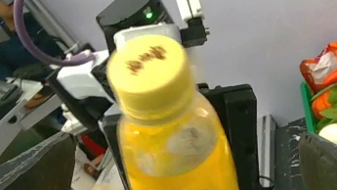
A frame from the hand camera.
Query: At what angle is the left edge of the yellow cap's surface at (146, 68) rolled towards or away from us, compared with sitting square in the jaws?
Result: 8 deg away.
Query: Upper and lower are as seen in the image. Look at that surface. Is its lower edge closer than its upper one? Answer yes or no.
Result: Yes.
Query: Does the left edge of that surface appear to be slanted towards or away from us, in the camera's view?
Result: Away.
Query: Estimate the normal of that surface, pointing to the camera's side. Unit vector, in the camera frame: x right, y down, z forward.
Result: x=-0.20, y=-0.59, z=-0.78
